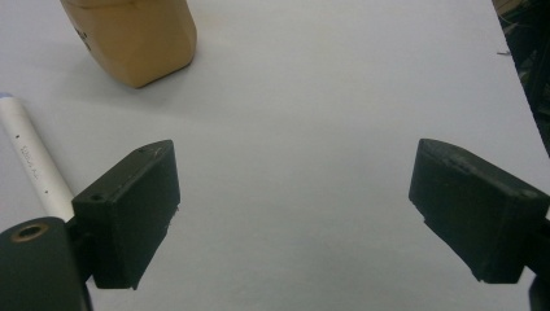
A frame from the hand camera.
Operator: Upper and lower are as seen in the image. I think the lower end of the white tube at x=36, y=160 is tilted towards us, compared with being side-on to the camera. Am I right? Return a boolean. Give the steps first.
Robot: Ends: lower x=64, y=221; upper x=5, y=93
Axis, upper to lower (right, down, forward): (0.65, 0.63, -0.42)
Result: True
